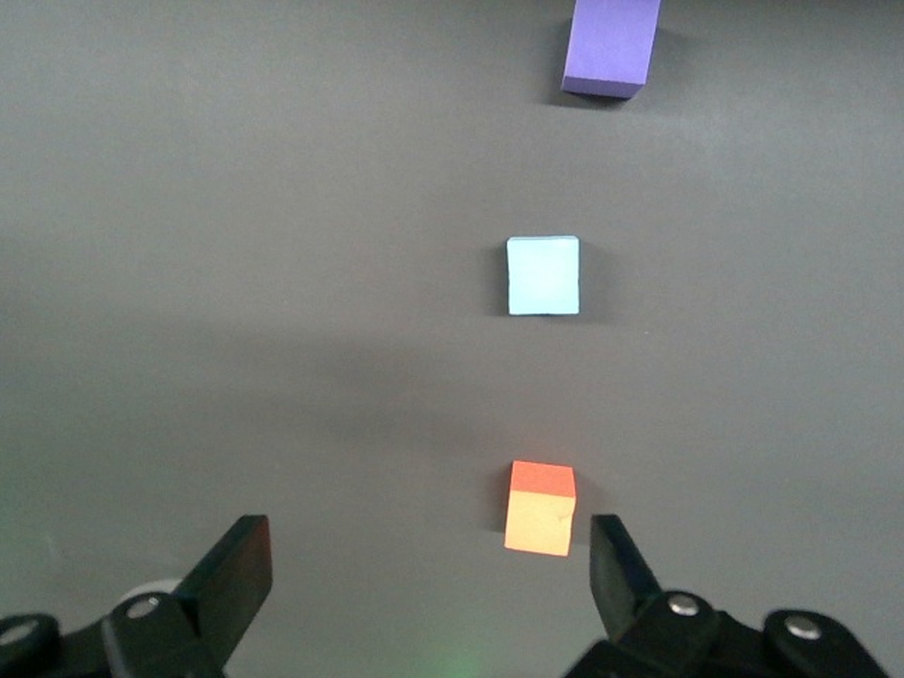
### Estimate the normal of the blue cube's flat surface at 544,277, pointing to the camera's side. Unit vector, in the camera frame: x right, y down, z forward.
[-0.13, 0.21, -0.97]

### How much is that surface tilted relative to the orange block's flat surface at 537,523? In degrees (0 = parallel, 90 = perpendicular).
3°.

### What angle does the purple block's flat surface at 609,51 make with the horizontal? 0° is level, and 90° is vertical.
5°.

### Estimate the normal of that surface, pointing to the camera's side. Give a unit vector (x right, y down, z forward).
[-0.22, 0.25, -0.94]

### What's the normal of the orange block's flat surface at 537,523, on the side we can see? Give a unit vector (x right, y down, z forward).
[-0.18, 0.21, -0.96]

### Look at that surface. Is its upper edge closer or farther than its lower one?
Closer.

